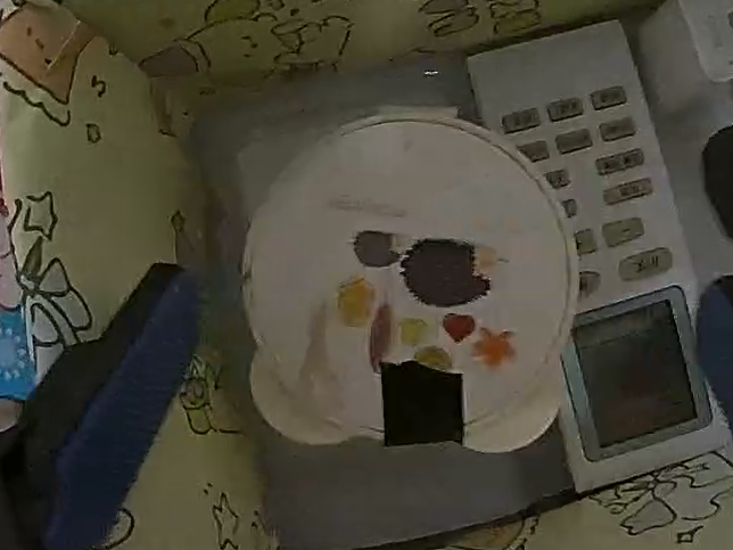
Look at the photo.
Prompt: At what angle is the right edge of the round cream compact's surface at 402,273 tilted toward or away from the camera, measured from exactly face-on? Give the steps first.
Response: Normal (right, down, forward): [-0.07, 0.02, -1.00]
Result: 1° toward the camera.

